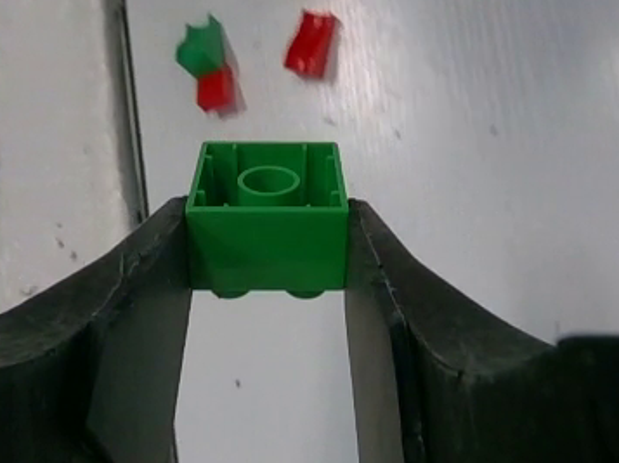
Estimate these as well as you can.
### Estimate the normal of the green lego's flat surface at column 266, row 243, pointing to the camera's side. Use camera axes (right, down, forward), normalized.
[0.01, 0.57, -0.82]

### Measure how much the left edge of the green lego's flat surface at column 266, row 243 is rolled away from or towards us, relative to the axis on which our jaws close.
0 deg

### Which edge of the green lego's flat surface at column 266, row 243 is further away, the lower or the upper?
lower

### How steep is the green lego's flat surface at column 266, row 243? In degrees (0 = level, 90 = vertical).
38 deg

